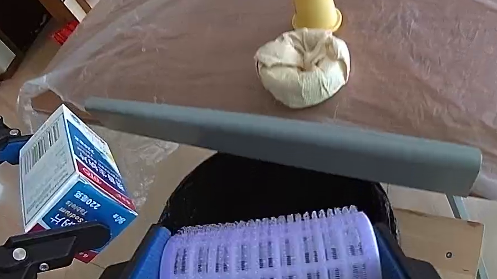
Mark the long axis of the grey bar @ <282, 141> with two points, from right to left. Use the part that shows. <479, 176> and <84, 109>
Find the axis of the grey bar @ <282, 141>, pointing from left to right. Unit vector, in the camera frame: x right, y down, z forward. [0.86, 0.15, -0.48]
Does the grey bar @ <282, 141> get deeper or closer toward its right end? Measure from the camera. Closer
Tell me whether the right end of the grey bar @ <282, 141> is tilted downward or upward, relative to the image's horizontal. Down
